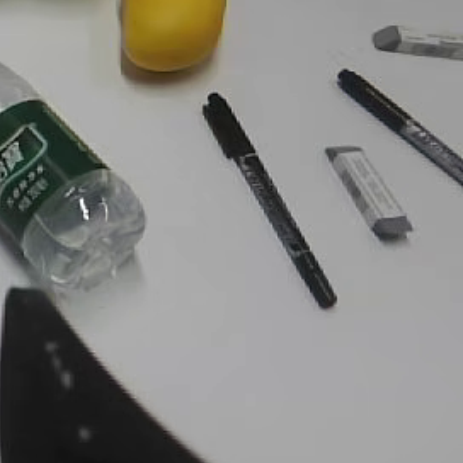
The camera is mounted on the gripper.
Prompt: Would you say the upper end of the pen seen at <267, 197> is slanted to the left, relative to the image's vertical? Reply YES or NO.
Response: YES

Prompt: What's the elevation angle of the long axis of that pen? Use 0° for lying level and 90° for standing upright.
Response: 1 degree.

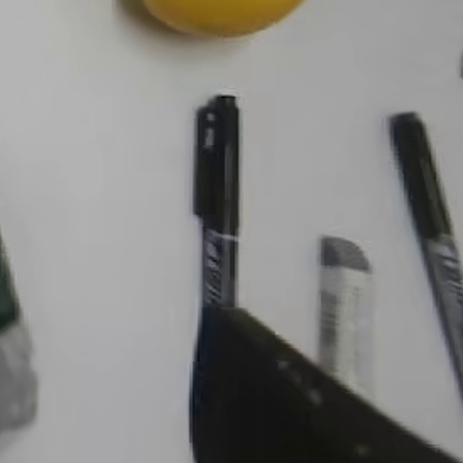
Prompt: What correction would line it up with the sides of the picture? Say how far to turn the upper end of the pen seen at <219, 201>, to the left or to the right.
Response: Turn it to the right by 1 degree.

